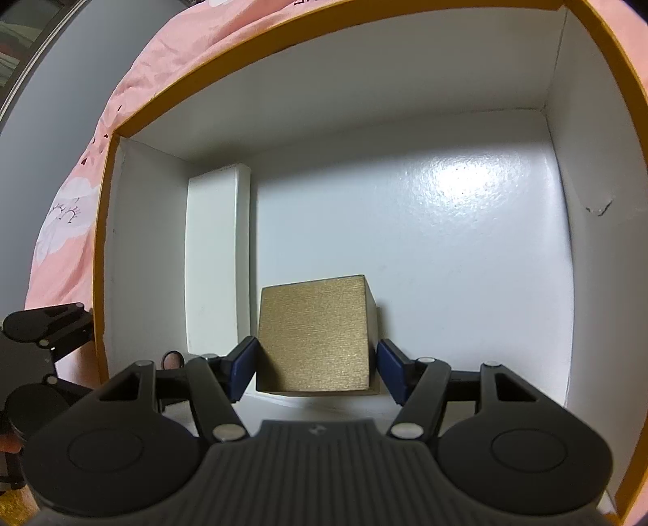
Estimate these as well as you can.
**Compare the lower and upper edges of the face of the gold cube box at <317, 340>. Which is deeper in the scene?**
The upper edge.

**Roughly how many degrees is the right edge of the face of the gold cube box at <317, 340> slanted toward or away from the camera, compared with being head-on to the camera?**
19° toward the camera.

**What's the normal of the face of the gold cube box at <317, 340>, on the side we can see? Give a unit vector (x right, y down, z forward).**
(-0.30, -0.46, -0.84)

